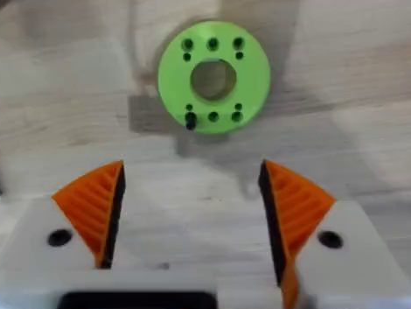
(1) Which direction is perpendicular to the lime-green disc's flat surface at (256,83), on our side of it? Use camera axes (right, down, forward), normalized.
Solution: (-0.03, 0.43, -0.90)
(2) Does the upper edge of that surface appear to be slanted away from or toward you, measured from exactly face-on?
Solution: toward
